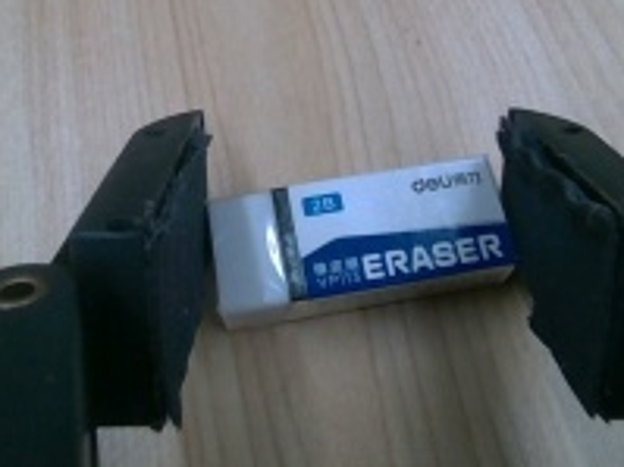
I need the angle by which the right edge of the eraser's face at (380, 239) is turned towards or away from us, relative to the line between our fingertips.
1° away.
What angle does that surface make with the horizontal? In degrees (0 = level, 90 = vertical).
5°.
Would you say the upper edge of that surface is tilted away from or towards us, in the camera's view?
Away.
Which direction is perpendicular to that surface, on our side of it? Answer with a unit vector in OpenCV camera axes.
x=0.05, y=-0.26, z=-0.96
